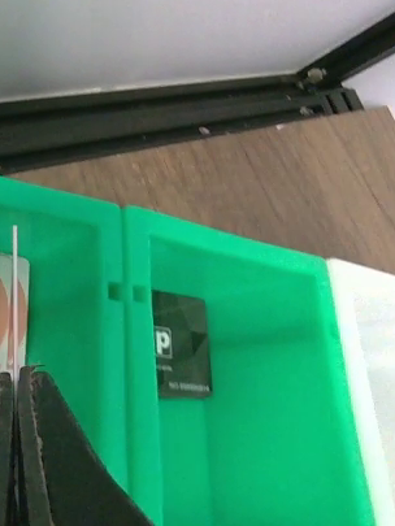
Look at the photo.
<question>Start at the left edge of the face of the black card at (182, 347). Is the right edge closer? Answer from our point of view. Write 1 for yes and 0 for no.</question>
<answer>0</answer>
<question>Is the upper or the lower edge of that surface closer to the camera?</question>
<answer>lower</answer>
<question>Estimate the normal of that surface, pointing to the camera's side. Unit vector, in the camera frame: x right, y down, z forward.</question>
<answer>[0.69, -0.23, -0.68]</answer>
